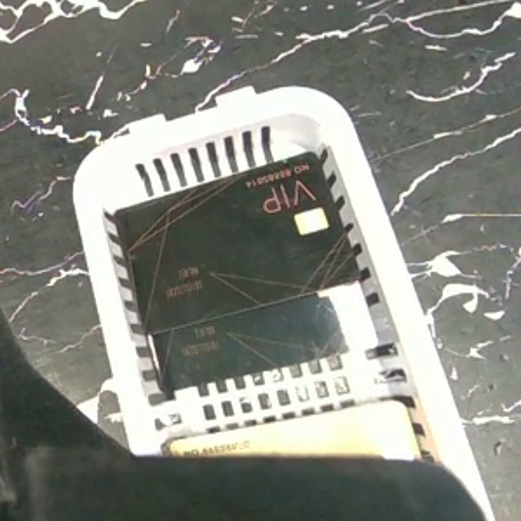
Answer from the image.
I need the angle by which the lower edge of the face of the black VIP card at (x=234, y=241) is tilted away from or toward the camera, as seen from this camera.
Toward by 11 degrees.
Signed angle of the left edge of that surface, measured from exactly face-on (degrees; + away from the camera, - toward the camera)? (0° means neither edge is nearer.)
3
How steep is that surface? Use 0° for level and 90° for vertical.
2 degrees.
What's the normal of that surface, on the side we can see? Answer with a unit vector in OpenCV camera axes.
x=-0.01, y=-0.16, z=-0.99
